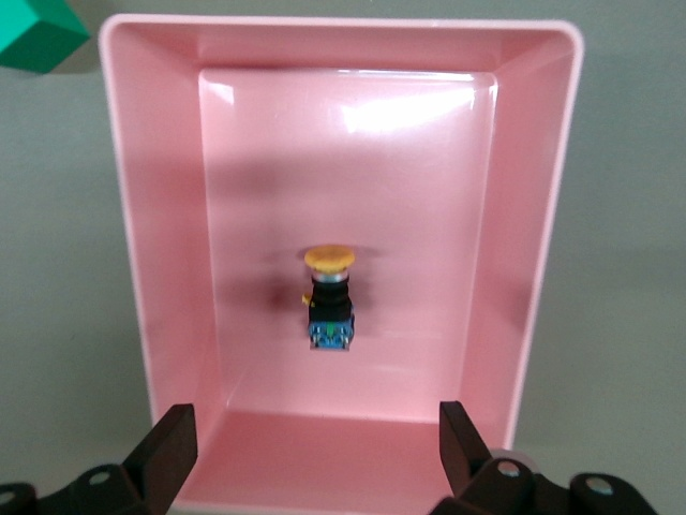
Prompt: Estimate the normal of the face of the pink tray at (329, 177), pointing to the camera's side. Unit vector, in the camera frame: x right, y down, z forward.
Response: x=-0.08, y=0.31, z=-0.95

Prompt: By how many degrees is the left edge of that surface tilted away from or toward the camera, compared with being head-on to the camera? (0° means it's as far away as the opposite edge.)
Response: 6° away.

